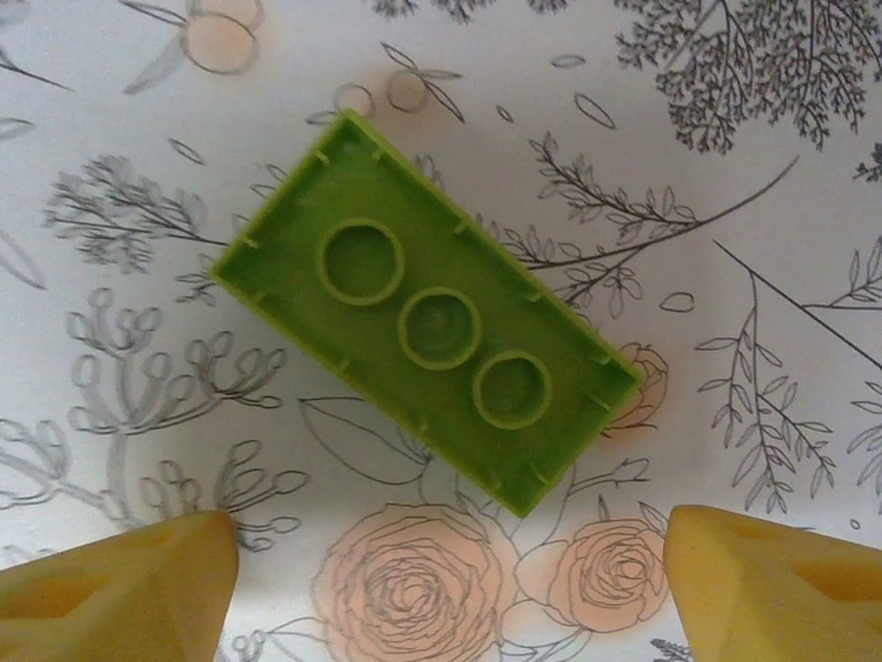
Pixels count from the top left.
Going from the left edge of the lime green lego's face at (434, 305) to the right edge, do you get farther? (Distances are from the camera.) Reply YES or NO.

YES

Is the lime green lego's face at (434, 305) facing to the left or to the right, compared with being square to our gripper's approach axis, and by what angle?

right by 9 deg

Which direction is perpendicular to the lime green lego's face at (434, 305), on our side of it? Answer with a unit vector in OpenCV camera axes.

x=0.15, y=0.14, z=-0.98

